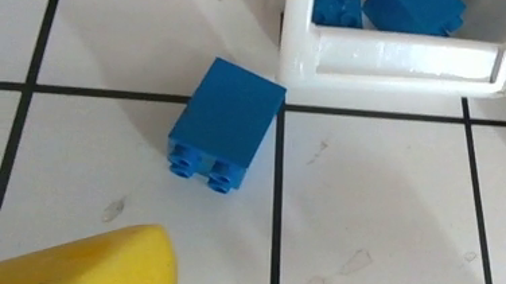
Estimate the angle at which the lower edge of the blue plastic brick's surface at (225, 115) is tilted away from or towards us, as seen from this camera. 22 deg towards
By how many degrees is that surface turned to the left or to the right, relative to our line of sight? 5 deg right
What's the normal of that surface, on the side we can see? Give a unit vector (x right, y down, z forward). x=0.12, y=-0.33, z=-0.94
